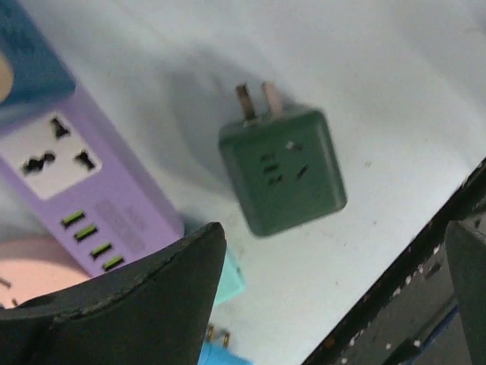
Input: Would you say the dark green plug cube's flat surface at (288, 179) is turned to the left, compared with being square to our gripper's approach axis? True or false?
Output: False.
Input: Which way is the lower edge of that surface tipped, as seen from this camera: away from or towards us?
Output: Away.
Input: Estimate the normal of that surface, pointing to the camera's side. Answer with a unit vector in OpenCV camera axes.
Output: (0.02, 0.28, -0.96)
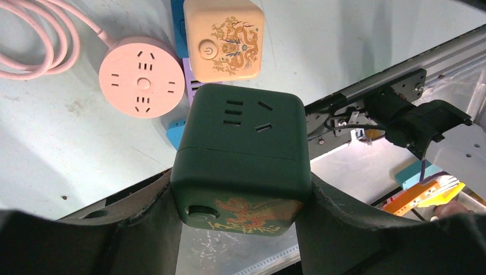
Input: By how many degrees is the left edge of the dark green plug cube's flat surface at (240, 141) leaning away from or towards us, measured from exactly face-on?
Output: 5 degrees towards.
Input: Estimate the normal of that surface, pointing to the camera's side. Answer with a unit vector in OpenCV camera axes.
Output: (0.08, -0.56, -0.82)
